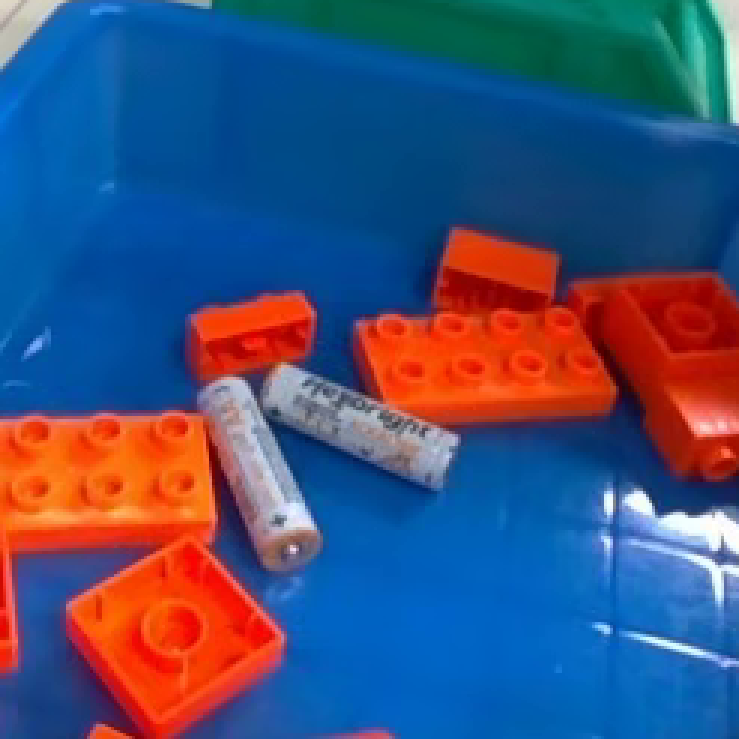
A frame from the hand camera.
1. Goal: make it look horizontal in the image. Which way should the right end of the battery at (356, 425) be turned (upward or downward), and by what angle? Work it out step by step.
Ends: right (450, 467); left (264, 384)
Result: Turn it 24 degrees upward
